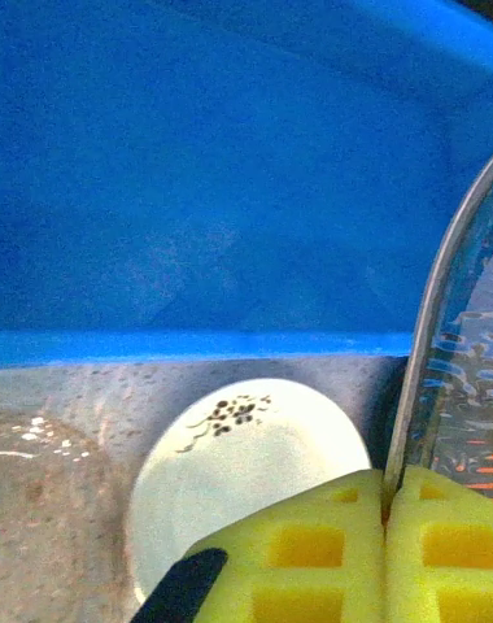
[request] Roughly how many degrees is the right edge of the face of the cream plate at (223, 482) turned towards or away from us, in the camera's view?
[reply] 21 degrees away.
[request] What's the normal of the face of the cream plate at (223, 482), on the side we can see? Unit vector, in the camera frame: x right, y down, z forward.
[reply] x=0.39, y=-0.12, z=-0.91
